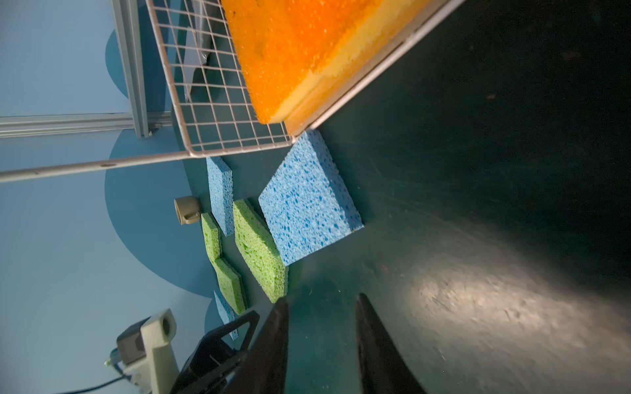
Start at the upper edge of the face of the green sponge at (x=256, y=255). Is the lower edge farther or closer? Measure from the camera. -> Farther
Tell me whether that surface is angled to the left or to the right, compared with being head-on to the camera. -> Left
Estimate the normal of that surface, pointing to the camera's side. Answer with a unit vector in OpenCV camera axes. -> [-0.76, 0.24, -0.60]
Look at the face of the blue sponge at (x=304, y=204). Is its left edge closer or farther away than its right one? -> Farther away
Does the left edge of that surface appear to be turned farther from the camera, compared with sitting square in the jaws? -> Yes
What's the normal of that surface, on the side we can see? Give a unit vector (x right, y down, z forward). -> [-0.77, 0.25, -0.58]
